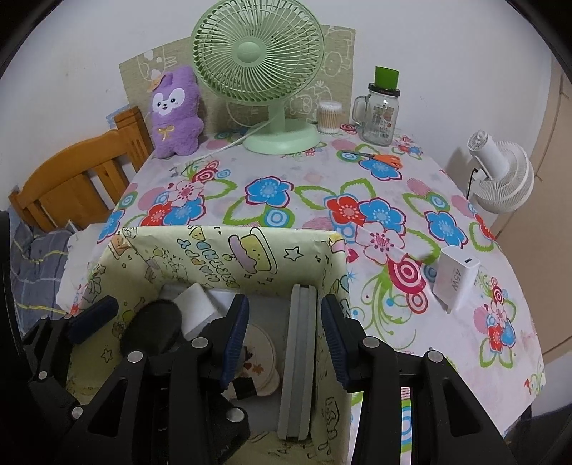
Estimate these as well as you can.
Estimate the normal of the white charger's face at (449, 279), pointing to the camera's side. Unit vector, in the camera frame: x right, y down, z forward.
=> (-0.97, 0.22, -0.12)
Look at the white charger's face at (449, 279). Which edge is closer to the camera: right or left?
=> the right edge
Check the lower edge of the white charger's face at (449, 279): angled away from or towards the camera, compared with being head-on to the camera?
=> away from the camera
